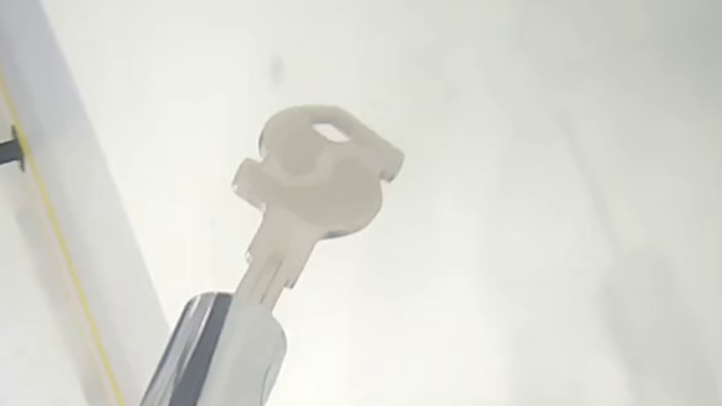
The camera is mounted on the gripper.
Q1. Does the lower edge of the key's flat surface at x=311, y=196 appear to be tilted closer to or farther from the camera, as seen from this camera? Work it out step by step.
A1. Normal (right, down, forward): [0.32, -0.49, -0.81]
Result: closer

